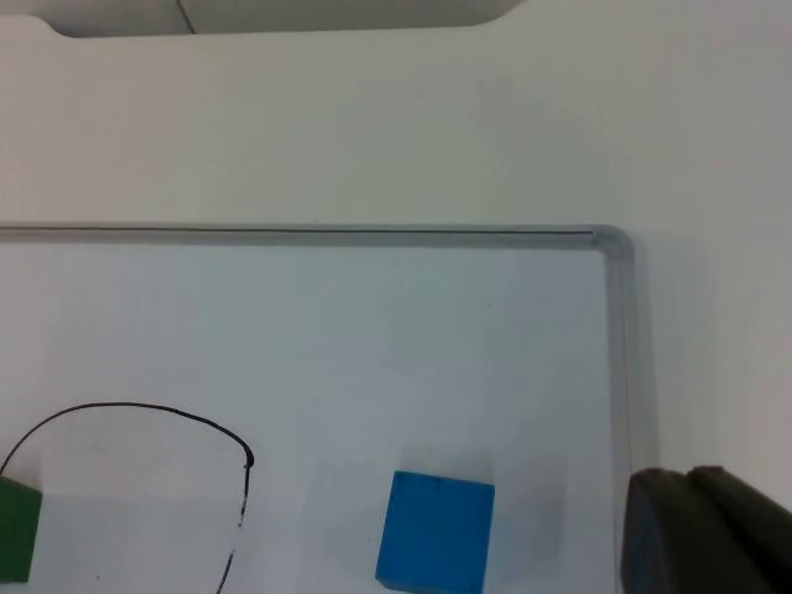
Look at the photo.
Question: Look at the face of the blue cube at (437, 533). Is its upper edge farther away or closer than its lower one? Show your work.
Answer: Normal (right, down, forward): [-0.10, -0.46, -0.88]
Result: Farther away

